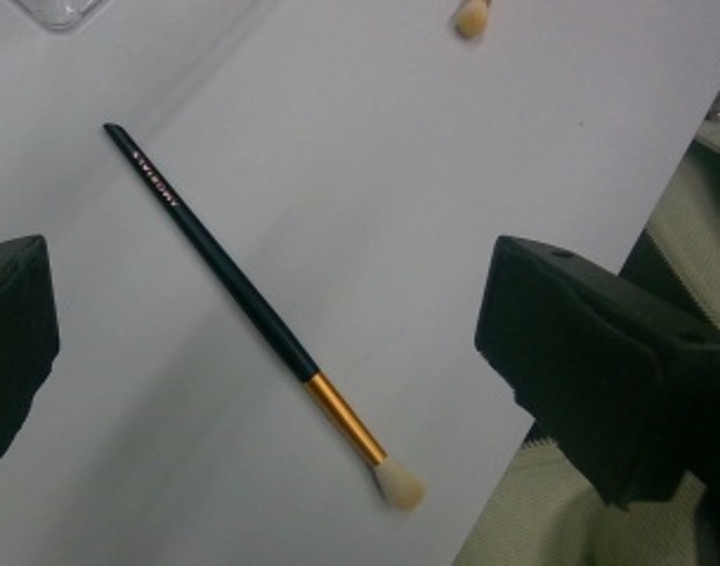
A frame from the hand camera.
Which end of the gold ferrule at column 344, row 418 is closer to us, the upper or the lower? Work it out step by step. Ends: upper column 311, row 378; lower column 380, row 462
Axis, lower to upper (right, down, forward): (-0.63, -0.77, -0.12)
Result: The upper end.
